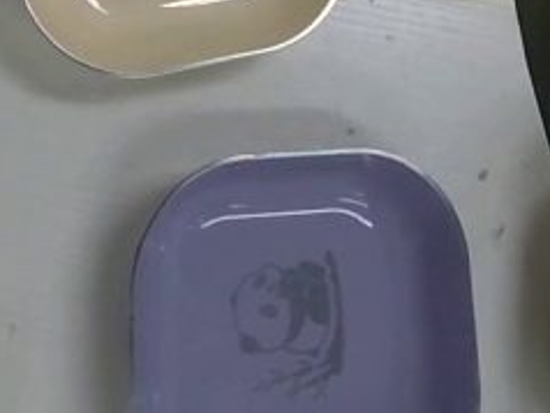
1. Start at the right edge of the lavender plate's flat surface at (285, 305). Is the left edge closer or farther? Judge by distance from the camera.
closer
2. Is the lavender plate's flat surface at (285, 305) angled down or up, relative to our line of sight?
down
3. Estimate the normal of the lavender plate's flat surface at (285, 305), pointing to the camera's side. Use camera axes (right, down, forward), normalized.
x=0.29, y=0.07, z=-0.95
